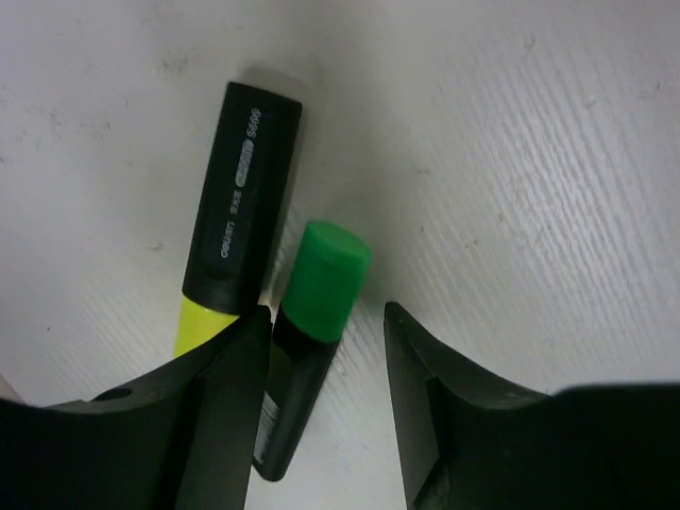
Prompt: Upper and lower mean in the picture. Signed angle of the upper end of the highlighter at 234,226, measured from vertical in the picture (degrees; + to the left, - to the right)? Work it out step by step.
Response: Ends: upper 266,90; lower 202,361
Result: -13

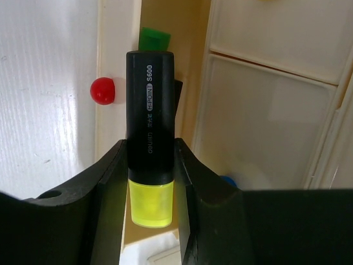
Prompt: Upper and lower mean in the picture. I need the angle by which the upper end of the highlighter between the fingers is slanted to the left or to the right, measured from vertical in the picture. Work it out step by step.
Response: Ends: upper 151,51; lower 152,227
Result: 1 degree left.

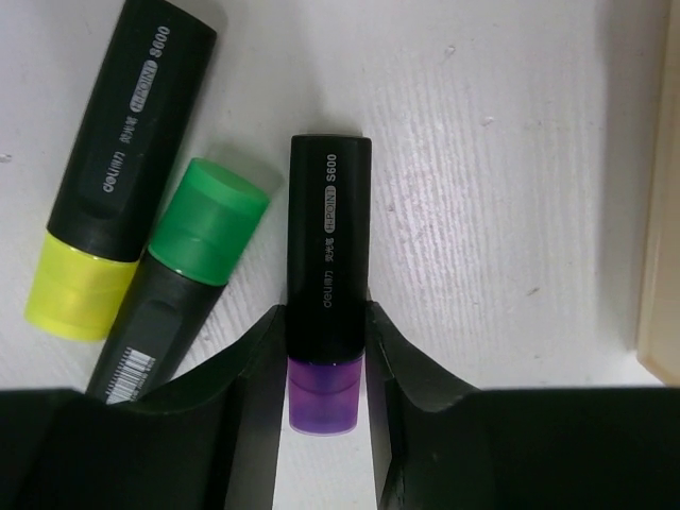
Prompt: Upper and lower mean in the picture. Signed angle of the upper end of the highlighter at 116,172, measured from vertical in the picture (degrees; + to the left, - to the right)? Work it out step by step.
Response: Ends: upper 174,6; lower 59,337
Result: -19

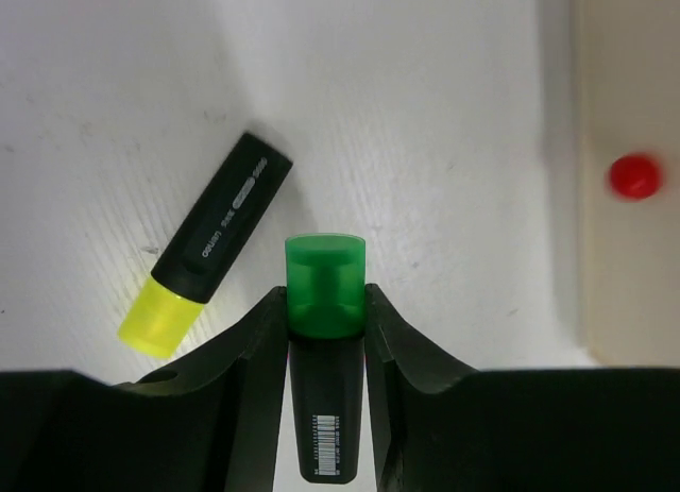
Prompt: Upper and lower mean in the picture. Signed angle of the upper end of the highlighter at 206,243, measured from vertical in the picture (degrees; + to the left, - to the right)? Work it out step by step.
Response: Ends: upper 270,146; lower 138,350
Result: -33

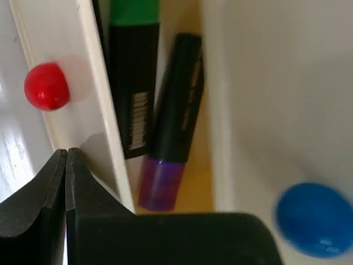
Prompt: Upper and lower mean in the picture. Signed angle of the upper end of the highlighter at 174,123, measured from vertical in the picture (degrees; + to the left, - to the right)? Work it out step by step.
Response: Ends: upper 192,34; lower 154,211
Result: -12

